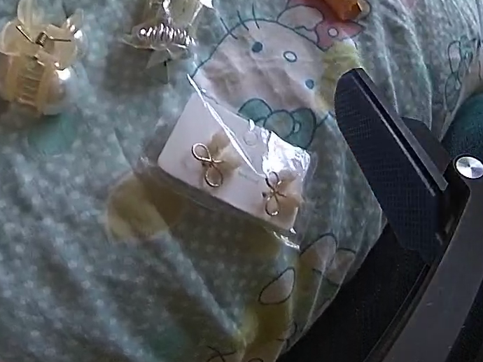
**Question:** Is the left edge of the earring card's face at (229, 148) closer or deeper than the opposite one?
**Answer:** Closer

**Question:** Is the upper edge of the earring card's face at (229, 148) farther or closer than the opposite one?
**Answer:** Farther

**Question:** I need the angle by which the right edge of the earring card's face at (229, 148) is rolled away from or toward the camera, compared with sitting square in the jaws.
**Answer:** Away by 11 deg

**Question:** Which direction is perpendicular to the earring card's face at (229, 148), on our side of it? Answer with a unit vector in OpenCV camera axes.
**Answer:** [0.37, -0.26, -0.89]

